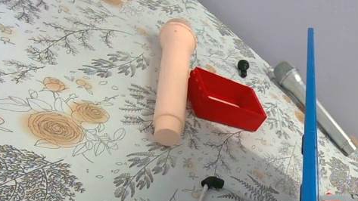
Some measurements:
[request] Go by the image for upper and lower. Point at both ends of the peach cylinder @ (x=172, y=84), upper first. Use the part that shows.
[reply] (x=180, y=18) and (x=166, y=145)
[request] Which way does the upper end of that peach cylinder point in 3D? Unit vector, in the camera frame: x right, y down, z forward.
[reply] (0.08, -0.60, 0.79)
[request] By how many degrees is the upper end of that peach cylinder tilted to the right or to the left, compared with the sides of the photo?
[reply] 6 degrees right
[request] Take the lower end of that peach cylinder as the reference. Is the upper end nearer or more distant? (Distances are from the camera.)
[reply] More distant
